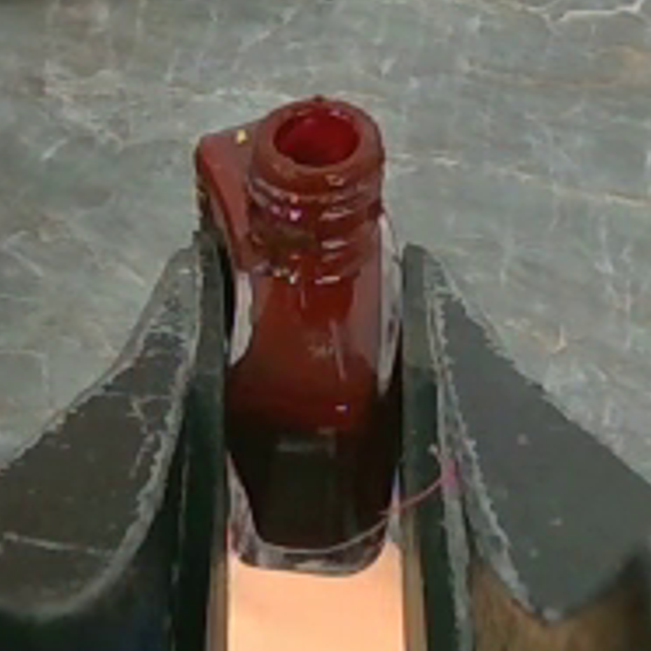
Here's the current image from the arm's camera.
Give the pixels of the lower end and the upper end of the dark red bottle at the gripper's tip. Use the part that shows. (316, 570) and (300, 100)
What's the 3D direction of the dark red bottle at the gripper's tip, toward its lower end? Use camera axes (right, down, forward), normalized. (0.03, 0.96, 0.29)
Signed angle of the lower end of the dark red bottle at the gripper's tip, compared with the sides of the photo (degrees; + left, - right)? -2
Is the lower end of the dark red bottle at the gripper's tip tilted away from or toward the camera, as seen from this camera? away from the camera
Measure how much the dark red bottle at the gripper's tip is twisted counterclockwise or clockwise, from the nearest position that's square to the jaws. 2° counterclockwise
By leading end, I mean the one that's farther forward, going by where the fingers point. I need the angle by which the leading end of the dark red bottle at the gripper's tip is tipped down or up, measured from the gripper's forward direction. 48° up
